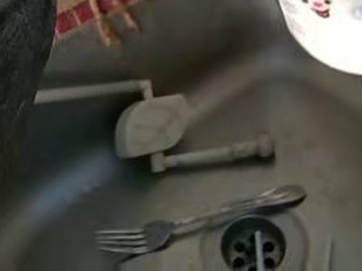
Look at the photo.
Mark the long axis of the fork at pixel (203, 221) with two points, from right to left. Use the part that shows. (304, 190) and (99, 253)
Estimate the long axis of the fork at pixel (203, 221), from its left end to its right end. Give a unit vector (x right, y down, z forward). [0.96, -0.25, 0.09]
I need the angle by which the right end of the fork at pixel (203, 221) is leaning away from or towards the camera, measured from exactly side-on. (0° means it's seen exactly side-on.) 5° away from the camera
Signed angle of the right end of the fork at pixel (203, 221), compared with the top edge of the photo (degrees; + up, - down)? 17
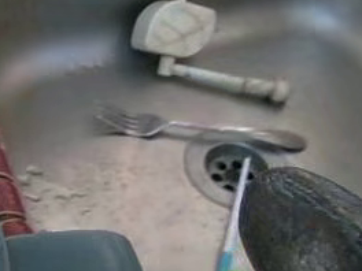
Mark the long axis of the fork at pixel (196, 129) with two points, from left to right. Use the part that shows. (94, 119) and (307, 140)
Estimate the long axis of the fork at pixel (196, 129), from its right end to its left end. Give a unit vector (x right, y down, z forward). [-0.97, -0.10, -0.22]
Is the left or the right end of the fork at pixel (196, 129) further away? The right end
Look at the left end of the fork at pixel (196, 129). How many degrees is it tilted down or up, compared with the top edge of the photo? 6° up
